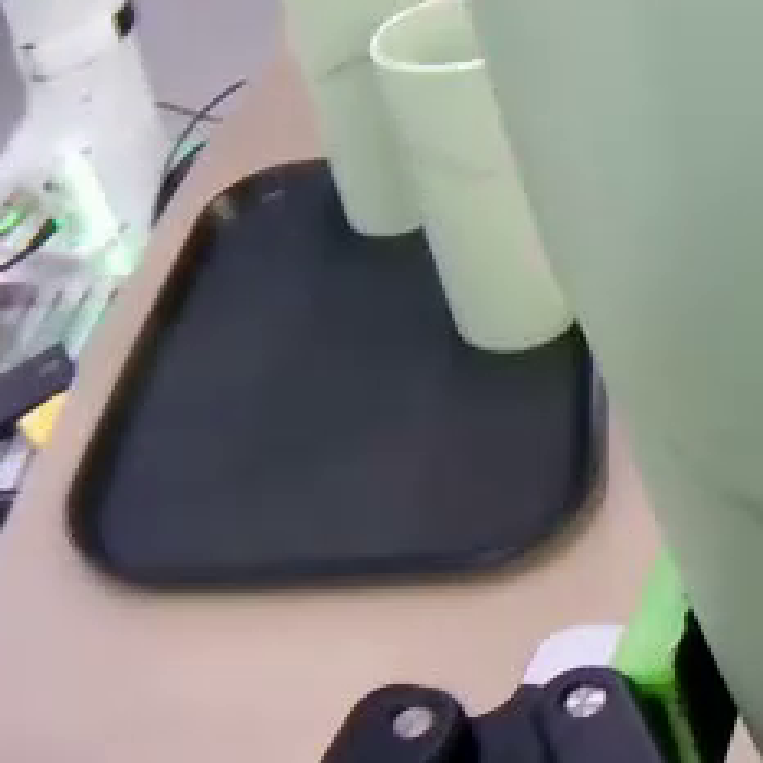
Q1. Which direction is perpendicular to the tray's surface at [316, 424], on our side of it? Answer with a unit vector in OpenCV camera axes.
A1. (-0.25, -0.77, -0.58)

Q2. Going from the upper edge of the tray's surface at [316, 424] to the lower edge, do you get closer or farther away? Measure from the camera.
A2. closer

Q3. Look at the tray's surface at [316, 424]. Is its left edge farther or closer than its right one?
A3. farther

